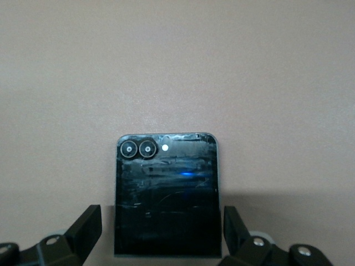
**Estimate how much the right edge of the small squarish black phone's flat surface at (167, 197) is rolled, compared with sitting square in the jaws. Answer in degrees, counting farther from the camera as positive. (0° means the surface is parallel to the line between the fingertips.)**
-4

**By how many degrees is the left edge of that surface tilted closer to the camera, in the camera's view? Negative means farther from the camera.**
-6

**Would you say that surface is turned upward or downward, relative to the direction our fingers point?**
Upward.

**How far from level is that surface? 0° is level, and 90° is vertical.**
1 degree.

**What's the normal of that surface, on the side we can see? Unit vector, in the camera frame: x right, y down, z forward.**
x=-0.07, y=-0.15, z=-0.99

